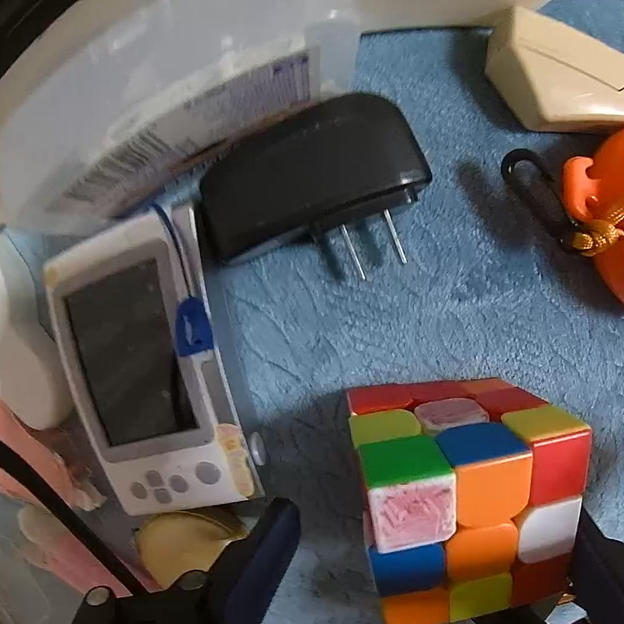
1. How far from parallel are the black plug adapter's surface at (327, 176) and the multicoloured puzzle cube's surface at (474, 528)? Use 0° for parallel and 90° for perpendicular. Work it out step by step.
Normal (right, down, forward): x=-0.07, y=0.11, z=-0.99
Other normal: x=-0.09, y=0.05, z=-0.99
Result: 3 deg
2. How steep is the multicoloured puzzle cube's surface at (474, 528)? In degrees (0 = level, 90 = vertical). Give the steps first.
Normal (right, down, forward): x=-0.09, y=0.05, z=-0.99
Up: x=-0.06, y=0.09, z=-0.99
Result: 3 deg
